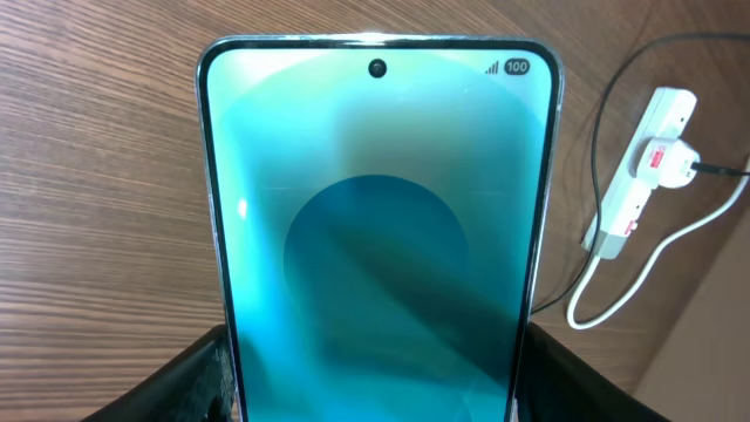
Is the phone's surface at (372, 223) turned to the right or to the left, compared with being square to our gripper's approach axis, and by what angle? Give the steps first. Normal (right, down, forward): (-0.01, 0.29, -0.96)
Fingers: (0.01, -0.44, 0.90)
Result: 0 degrees
